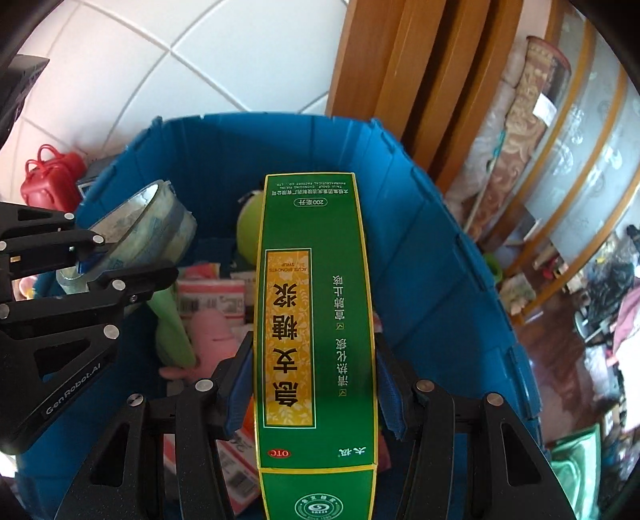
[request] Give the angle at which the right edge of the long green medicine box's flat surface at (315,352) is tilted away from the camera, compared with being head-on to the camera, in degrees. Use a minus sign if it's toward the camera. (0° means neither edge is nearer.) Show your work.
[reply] Normal (right, down, forward): (0.02, -0.41, -0.91)
Result: 0
